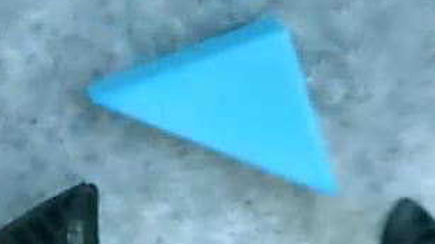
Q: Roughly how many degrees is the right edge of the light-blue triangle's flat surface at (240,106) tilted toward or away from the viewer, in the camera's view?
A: 5° away
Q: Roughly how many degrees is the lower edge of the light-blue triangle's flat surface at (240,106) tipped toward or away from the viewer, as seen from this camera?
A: 25° away
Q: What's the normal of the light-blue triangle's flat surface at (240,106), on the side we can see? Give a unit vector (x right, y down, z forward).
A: x=0.05, y=0.44, z=-0.89
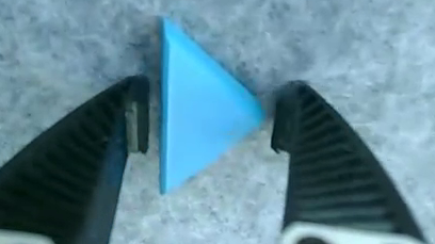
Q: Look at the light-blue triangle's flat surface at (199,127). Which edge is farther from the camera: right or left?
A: right
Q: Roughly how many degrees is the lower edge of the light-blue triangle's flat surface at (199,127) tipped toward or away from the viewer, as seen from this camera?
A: 36° away
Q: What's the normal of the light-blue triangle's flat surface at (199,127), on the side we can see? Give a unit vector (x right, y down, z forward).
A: x=0.15, y=0.57, z=-0.81
